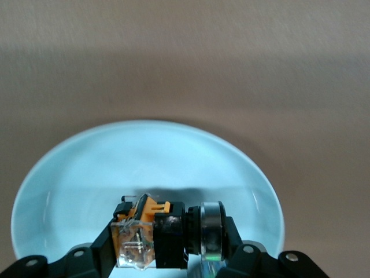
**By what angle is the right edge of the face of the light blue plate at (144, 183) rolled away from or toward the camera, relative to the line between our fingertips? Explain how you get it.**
Normal (right, down, forward): x=0.02, y=0.34, z=-0.94
Line between the fingertips: x=1.00, y=-0.02, z=-0.01
Result: 1 degree away from the camera

